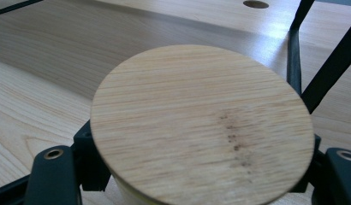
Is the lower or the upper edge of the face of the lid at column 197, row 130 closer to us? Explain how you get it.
Normal (right, down, forward): [0.05, -0.66, -0.75]
Result: The lower edge
